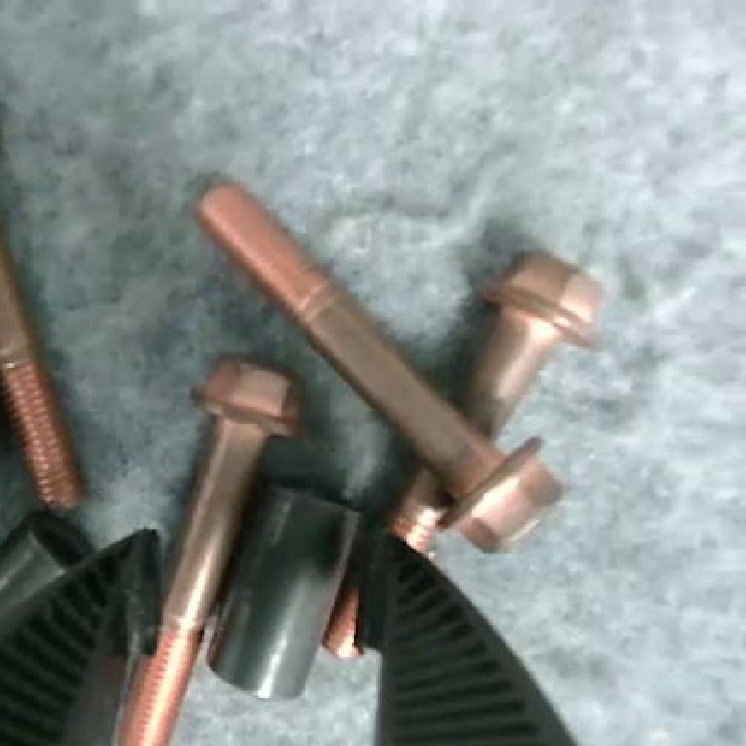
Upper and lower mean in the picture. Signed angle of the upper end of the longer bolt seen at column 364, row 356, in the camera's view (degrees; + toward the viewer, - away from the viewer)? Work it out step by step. Ends: upper column 209, row 190; lower column 527, row 530
Axis, lower to upper (right, down, forward): x=-0.67, y=-0.74, z=0.05
Result: -4
